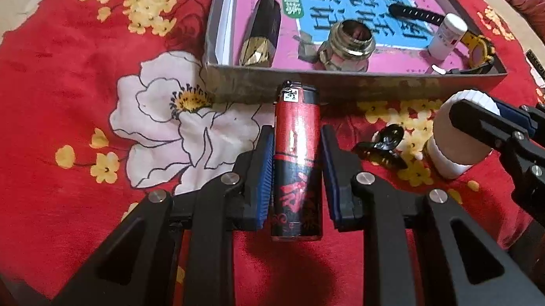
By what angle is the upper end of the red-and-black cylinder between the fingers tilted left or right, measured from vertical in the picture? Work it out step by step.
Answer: Ends: upper x=297, y=82; lower x=294, y=241
Result: 1 deg right
